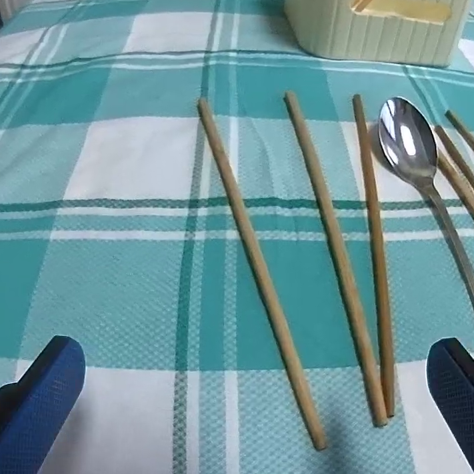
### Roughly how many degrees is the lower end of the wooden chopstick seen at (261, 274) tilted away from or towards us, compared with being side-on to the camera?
38 degrees towards

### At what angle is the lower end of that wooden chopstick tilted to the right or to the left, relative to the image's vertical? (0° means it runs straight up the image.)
19 degrees right

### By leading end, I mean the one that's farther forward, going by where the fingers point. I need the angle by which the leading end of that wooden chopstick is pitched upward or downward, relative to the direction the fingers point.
36 degrees up

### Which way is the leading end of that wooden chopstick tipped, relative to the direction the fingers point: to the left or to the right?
left

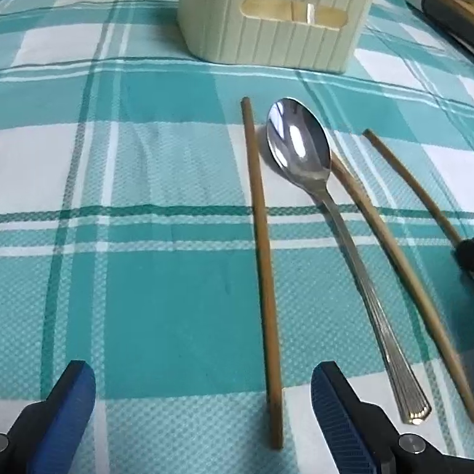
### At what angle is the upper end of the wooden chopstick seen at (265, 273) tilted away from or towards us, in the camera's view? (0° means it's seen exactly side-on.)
40 degrees away

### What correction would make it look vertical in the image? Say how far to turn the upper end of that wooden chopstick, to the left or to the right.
turn it 5 degrees right

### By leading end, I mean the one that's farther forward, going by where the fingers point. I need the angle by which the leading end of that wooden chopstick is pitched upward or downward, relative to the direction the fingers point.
42 degrees up

